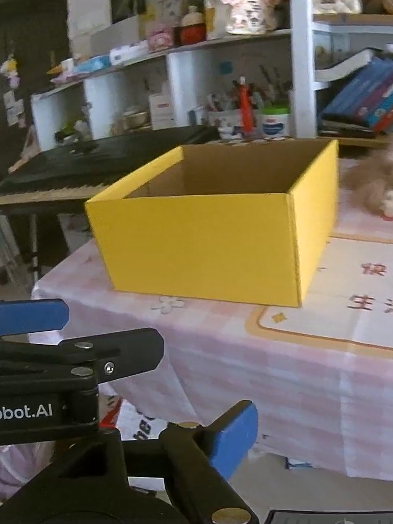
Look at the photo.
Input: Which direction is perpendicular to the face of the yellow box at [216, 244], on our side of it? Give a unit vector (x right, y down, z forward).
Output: x=-0.43, y=0.53, z=-0.73
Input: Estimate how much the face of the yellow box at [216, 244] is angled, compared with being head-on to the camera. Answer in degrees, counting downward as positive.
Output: 33
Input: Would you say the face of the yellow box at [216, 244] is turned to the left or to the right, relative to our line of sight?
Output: Left
